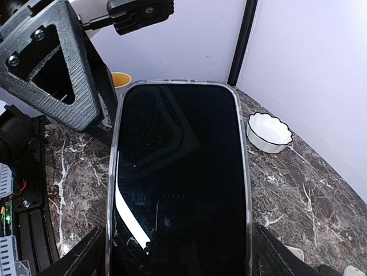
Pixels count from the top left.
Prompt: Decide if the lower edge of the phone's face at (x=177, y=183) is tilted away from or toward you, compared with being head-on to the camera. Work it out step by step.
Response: Normal (right, down, forward): [0.03, -0.40, -0.91]
Result: Toward me

